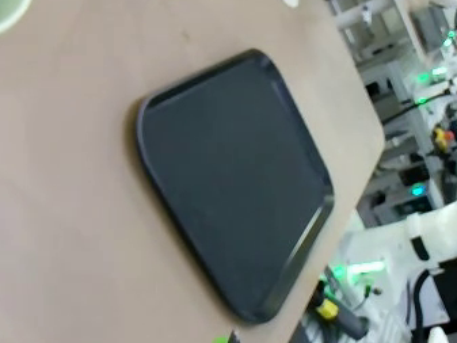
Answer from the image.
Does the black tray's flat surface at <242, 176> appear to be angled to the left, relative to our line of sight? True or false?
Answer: false
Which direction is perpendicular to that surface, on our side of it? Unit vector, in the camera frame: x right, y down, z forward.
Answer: (0.76, -0.31, -0.57)
